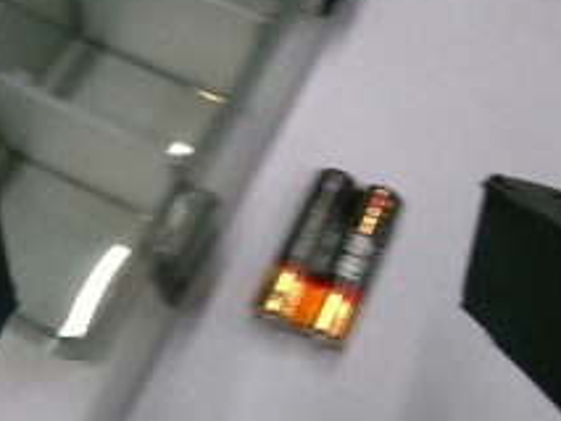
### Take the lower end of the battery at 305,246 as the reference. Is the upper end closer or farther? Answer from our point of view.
Farther

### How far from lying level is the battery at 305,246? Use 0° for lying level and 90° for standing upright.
1 deg

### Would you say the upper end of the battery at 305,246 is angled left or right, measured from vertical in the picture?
Right

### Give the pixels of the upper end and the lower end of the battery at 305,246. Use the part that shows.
343,172 and 267,318

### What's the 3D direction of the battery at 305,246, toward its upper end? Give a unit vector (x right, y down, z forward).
(0.43, -0.79, 0.43)

